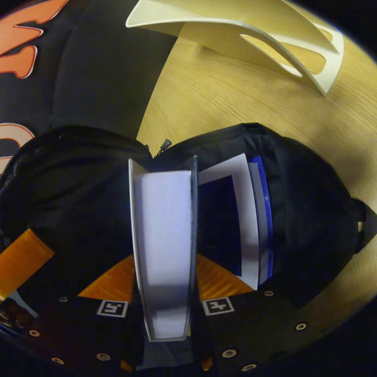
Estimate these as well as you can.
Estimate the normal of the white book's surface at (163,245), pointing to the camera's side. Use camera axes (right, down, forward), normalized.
(0.05, -0.10, -0.99)
